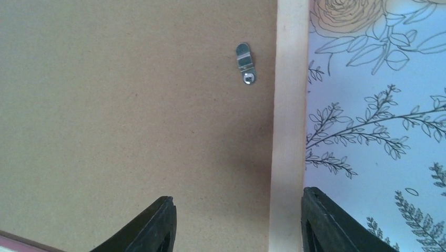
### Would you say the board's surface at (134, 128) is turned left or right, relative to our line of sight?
left

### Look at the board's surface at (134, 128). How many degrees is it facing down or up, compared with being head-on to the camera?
3° up

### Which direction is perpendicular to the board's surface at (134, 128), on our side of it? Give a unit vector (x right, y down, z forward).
(-0.34, -0.05, -0.94)

